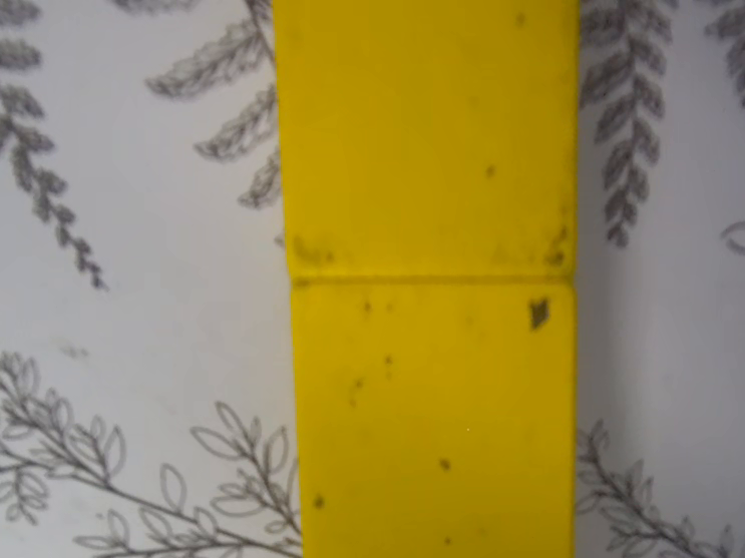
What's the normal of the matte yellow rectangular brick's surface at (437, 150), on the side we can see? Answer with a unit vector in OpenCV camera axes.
x=-0.04, y=-0.27, z=-0.96
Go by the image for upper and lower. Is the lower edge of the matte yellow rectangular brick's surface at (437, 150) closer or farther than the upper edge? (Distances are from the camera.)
closer
